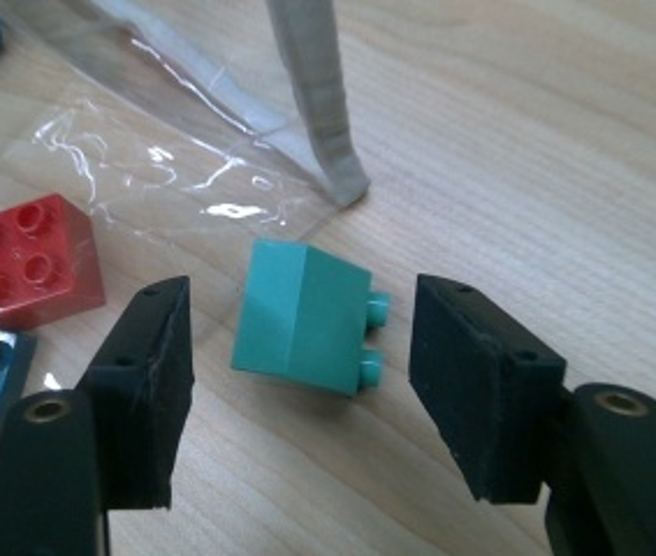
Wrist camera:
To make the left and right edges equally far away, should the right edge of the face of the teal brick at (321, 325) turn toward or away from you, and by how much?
turn it toward me by 43 degrees

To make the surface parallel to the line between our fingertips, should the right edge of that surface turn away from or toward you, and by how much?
turn it toward me by 36 degrees

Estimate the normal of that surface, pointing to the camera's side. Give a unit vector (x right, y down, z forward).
(0.69, -0.06, -0.72)

